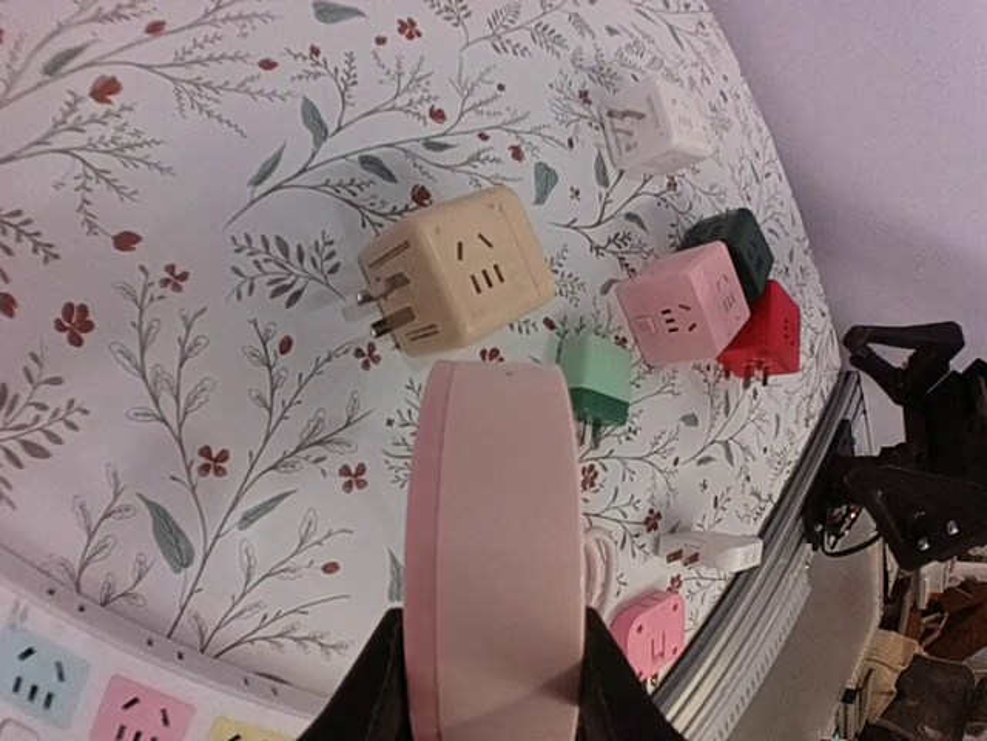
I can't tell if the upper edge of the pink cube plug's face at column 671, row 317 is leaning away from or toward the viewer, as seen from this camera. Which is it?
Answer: Toward the viewer
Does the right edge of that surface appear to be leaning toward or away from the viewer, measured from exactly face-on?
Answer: Toward the viewer
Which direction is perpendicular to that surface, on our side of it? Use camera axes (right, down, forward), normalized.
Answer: [-0.67, 0.49, -0.56]
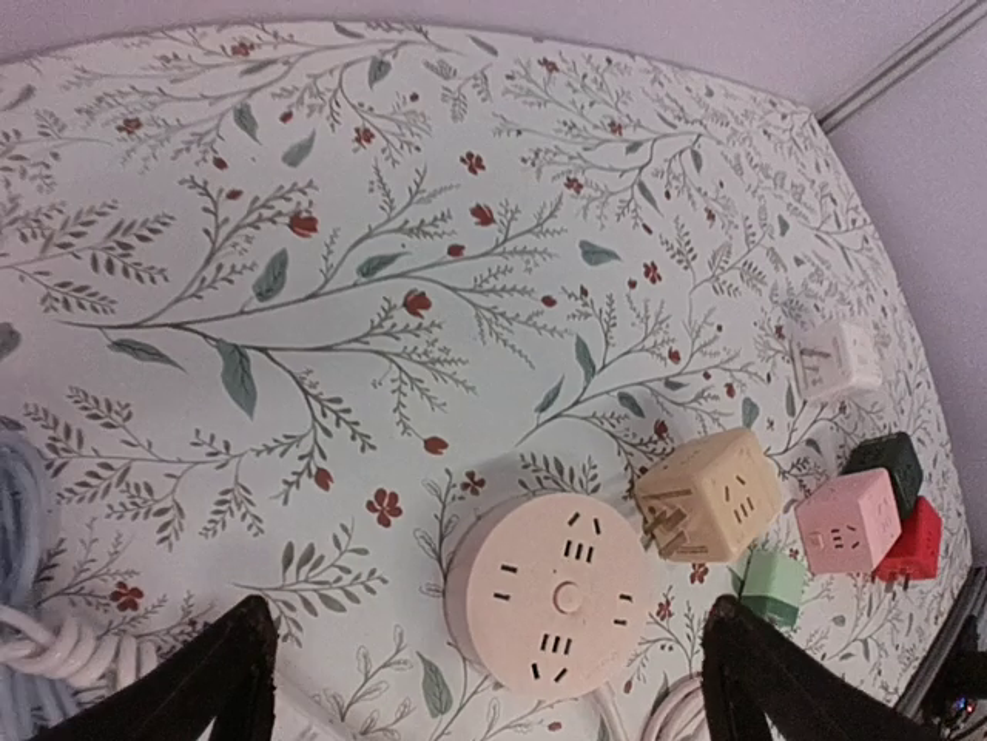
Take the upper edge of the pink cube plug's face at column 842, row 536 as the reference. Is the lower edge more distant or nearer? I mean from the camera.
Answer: More distant
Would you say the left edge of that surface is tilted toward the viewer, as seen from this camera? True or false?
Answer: False
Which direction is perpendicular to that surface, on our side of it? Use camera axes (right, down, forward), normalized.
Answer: [-0.85, 0.22, -0.48]
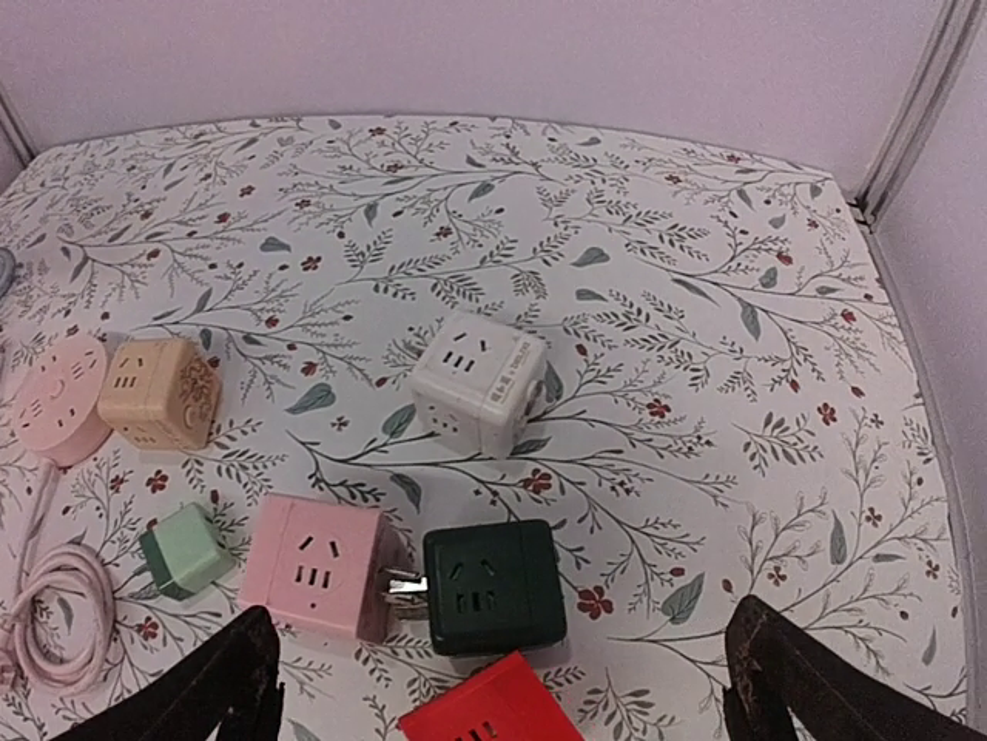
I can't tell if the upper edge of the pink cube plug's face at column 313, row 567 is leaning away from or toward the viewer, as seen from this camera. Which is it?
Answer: Away from the viewer
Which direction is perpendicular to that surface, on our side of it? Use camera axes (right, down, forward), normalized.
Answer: [-0.01, -0.55, -0.83]
